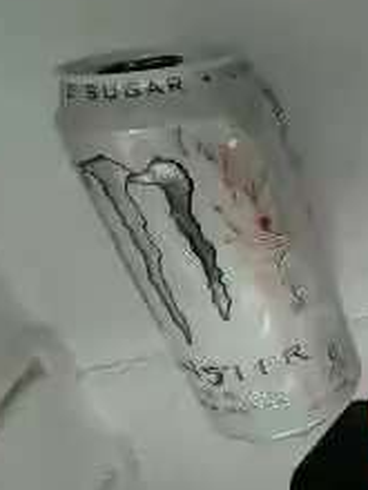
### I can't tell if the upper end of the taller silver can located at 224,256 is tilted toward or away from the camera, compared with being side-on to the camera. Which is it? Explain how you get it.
Ends: upper 132,49; lower 307,432
Axis, lower to upper (right, down, forward): x=-0.34, y=-0.87, z=-0.35
Result: toward the camera

